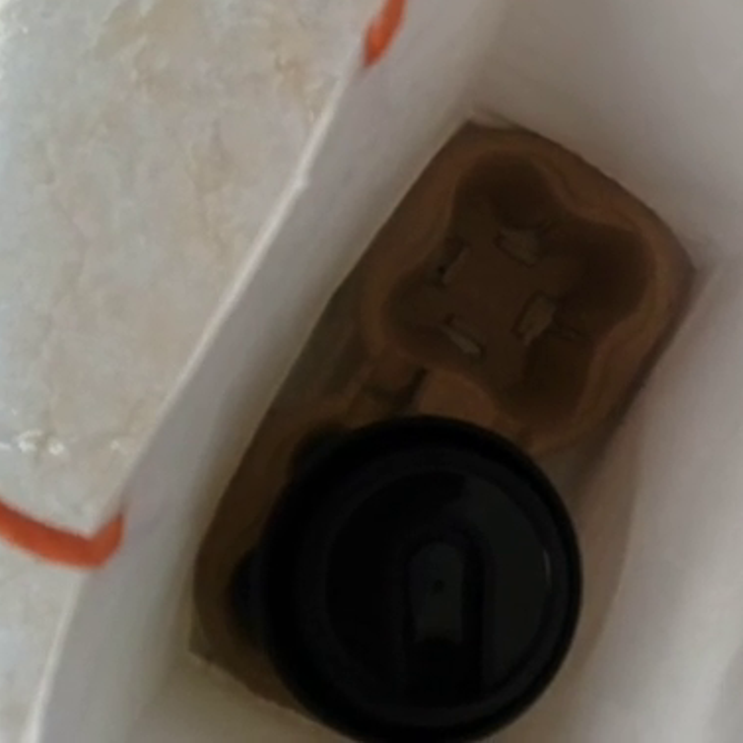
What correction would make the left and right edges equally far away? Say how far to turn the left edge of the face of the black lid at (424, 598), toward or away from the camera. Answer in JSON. {"turn": "away", "degrees": 8}
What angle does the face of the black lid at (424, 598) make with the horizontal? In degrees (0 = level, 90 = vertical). 2 deg
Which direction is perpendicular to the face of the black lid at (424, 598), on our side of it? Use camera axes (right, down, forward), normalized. [0.08, -0.06, -0.99]
